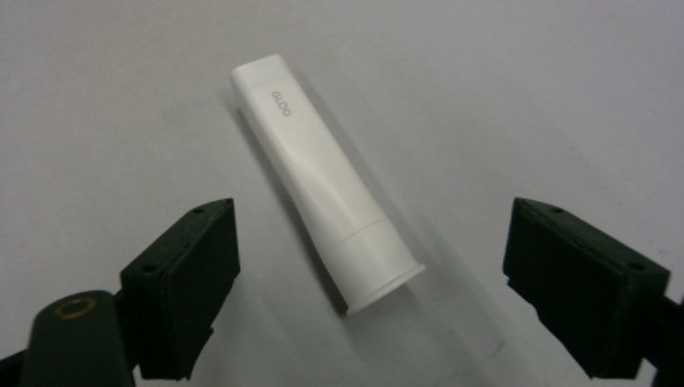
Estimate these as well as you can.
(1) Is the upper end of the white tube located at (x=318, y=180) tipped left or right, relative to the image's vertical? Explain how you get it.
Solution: Ends: upper (x=249, y=60); lower (x=385, y=294)
Result: left
